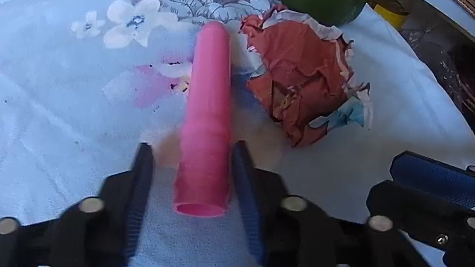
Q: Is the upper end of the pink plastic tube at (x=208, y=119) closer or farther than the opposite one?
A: Farther.
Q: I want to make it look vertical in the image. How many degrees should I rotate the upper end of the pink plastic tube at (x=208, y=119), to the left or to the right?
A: Turn it to the left by 5°.
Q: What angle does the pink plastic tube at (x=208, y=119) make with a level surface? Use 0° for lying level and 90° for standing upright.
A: 3°.
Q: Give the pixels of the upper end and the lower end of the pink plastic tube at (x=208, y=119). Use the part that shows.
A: (x=215, y=22) and (x=199, y=217)
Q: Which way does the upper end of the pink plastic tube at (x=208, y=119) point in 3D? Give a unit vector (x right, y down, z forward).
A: [0.01, -0.86, 0.51]
